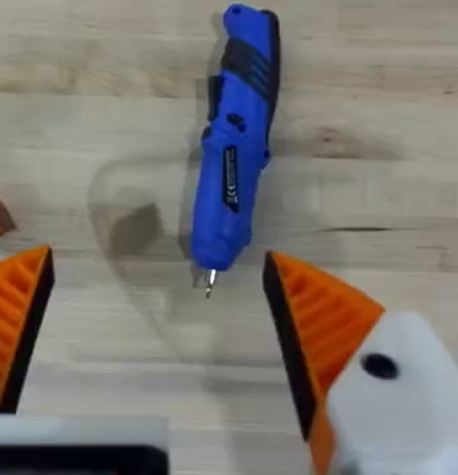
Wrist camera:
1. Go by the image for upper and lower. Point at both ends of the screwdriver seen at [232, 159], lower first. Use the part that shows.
[208, 297] and [259, 6]
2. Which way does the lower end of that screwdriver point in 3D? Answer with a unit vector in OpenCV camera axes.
x=-0.17, y=0.99, z=0.01
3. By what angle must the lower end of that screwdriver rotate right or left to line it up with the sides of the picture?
Turn it 10 degrees right.
